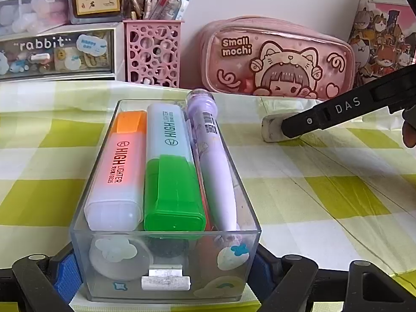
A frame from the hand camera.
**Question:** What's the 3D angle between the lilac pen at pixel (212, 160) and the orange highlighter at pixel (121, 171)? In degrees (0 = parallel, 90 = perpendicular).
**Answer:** 5°.

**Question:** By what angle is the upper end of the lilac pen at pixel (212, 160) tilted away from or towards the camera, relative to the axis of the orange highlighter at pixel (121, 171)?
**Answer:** Towards the camera by 5°.

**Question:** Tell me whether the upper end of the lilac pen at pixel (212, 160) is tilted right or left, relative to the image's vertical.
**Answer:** Left.

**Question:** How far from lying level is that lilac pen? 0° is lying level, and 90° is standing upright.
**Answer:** 6°.

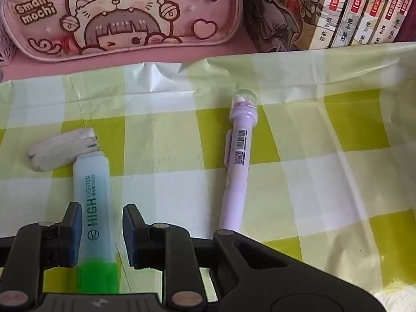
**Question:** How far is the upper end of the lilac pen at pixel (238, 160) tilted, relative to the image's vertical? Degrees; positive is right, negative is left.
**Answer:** 5

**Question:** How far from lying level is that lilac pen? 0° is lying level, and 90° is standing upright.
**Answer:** 4°.

